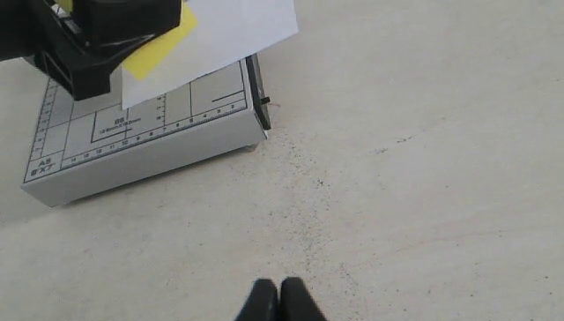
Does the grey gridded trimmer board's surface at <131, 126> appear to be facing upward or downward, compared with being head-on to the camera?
up
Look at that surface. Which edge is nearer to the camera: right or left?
the right edge
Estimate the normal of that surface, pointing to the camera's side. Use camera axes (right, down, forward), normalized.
(-0.29, -0.59, -0.75)
